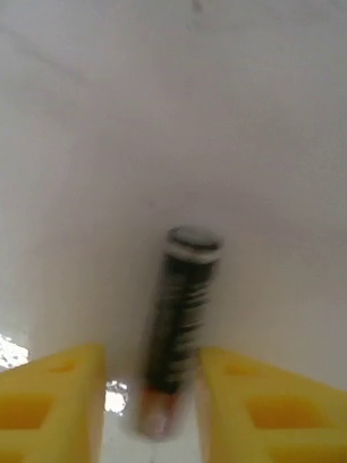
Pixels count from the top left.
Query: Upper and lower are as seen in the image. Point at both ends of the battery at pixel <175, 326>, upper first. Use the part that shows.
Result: <196, 226> and <152, 438>
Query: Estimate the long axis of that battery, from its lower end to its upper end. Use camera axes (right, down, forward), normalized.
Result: (0.18, -0.93, -0.32)
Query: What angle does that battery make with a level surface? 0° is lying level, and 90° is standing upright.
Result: 2 deg
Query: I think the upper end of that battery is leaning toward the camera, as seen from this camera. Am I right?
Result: yes
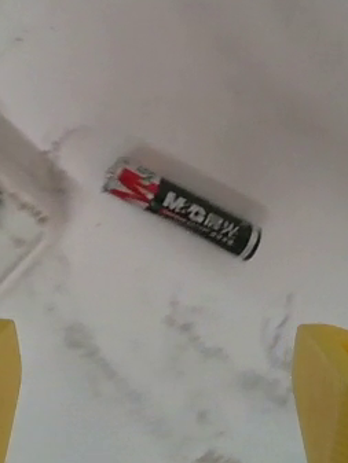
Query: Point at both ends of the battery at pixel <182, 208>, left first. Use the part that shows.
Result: <109, 169> and <257, 248>
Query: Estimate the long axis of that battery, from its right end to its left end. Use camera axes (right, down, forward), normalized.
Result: (-0.86, -0.45, -0.23)
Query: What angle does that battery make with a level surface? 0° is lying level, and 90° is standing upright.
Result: 2 deg
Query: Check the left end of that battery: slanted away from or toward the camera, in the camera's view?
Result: toward
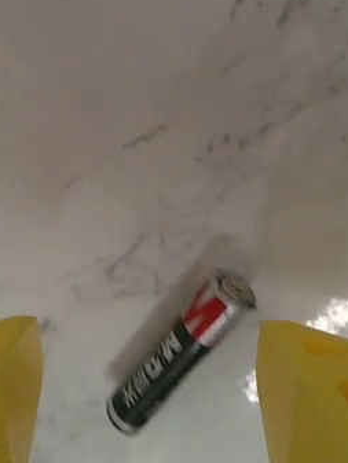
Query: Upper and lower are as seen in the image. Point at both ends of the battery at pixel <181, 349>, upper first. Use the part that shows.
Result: <243, 278> and <114, 425>
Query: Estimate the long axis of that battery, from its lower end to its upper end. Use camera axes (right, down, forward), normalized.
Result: (0.56, -0.71, -0.42)
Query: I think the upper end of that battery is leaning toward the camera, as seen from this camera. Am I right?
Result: yes
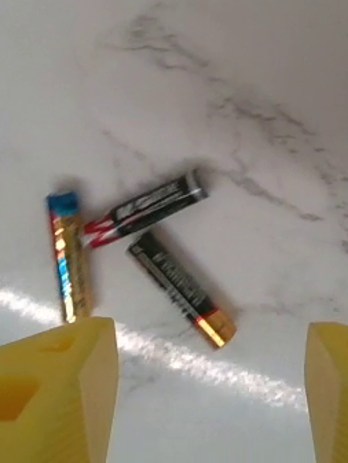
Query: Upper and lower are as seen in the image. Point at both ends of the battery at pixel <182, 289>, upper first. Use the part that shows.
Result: <137, 239> and <227, 341>
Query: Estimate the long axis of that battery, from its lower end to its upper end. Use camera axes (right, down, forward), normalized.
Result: (-0.66, -0.74, -0.09)
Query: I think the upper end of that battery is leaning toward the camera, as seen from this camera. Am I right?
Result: yes
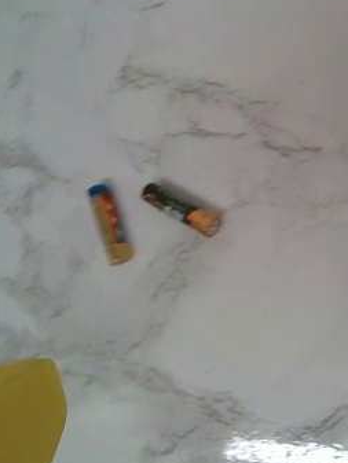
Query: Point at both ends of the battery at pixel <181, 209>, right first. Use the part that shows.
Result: <219, 228> and <142, 189>
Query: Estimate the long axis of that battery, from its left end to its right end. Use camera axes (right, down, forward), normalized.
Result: (0.74, 0.42, -0.53)
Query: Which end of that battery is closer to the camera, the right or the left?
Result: right
